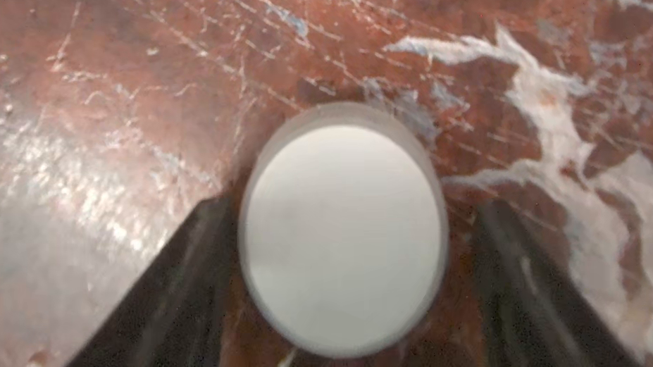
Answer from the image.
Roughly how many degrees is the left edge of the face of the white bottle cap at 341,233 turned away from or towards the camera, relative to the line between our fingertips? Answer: 0 degrees
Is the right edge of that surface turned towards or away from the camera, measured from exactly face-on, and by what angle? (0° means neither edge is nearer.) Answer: towards the camera by 1 degree
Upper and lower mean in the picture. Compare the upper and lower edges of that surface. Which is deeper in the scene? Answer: the lower edge
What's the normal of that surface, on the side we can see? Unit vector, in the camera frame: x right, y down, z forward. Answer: [-0.05, 0.29, -0.96]
